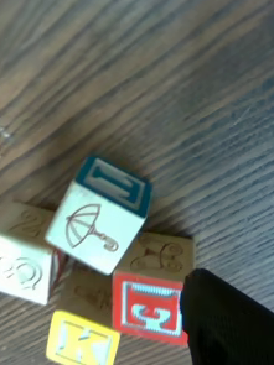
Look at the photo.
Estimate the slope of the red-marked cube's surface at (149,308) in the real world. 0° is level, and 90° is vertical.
2°
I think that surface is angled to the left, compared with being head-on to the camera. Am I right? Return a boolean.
true
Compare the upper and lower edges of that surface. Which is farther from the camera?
lower
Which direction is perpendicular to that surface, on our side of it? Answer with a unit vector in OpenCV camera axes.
(-0.12, 0.40, -0.91)
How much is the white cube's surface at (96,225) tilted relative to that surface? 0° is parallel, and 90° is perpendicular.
1°
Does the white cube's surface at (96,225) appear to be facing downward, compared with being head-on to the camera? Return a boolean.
true
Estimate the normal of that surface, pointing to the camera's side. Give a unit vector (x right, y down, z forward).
(-0.14, 0.42, -0.90)
